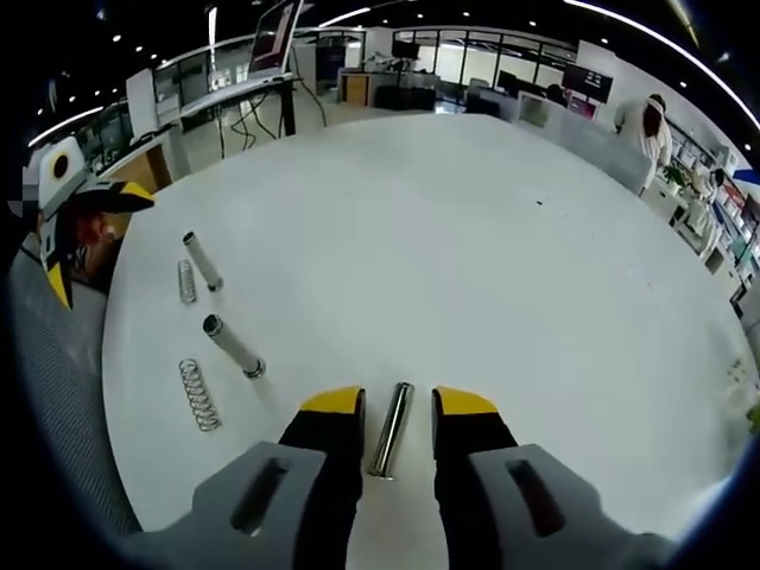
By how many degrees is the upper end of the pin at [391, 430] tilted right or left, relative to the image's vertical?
17 degrees right

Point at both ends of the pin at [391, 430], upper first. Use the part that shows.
[406, 382] and [376, 476]

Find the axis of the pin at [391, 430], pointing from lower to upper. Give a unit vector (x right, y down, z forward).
x=0.30, y=-0.74, z=0.60

